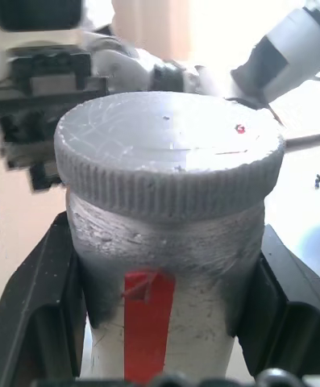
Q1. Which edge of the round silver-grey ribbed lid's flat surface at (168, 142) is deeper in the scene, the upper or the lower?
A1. upper

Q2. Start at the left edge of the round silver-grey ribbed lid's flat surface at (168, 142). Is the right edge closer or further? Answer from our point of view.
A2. further

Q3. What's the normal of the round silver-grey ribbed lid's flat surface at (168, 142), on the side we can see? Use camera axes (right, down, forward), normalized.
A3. x=0.08, y=-0.82, z=-0.57

